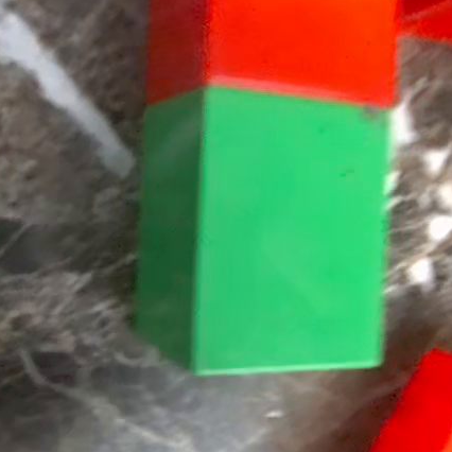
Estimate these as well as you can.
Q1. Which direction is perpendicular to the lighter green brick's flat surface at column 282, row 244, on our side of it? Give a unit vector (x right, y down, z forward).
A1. [0.37, 0.04, -0.93]

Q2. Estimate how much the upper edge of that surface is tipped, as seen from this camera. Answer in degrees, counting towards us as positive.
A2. 4

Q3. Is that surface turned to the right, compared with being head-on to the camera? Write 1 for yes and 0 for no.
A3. 1

